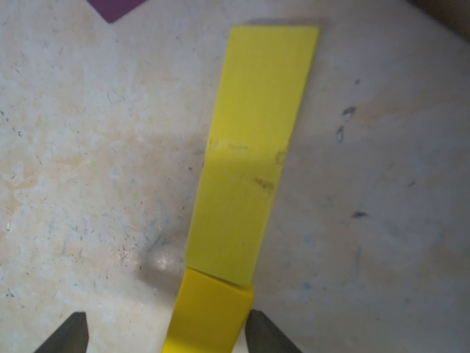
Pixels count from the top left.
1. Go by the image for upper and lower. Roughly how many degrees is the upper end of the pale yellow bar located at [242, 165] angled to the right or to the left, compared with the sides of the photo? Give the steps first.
Ends: upper [274, 25]; lower [217, 277]
Result: 13 degrees right
